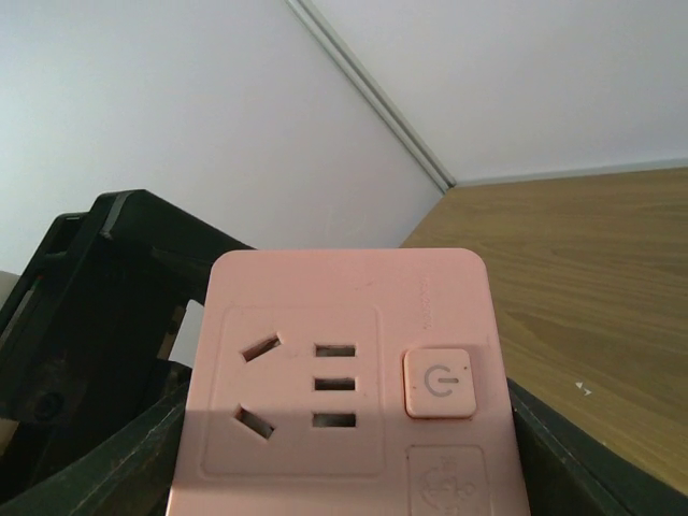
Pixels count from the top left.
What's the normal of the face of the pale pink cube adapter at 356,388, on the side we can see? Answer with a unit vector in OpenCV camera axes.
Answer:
[-0.01, -0.47, -0.88]
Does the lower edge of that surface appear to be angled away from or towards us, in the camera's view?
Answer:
towards us
